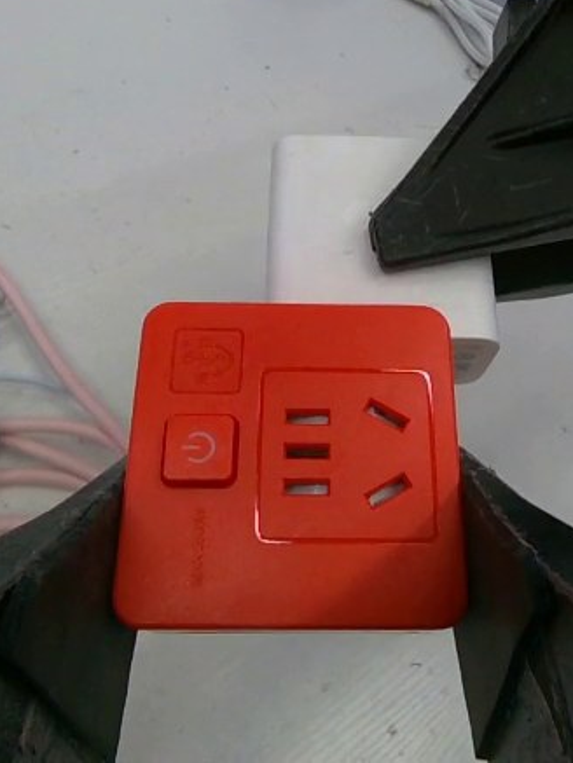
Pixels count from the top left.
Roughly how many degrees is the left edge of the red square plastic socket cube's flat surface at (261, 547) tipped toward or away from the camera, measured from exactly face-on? Away from the camera by 3°.
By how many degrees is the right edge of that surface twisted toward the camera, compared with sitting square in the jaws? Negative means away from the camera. -2
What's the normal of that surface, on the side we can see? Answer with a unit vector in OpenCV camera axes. x=-0.02, y=-0.34, z=-0.94
